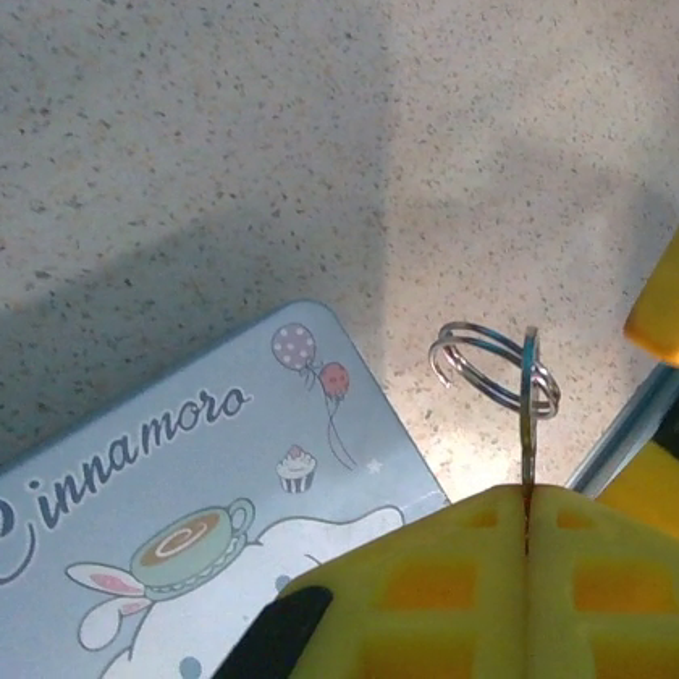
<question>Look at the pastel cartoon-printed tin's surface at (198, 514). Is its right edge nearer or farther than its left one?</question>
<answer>farther</answer>
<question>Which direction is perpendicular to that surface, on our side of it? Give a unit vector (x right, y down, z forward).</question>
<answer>[0.37, -0.04, -0.93]</answer>
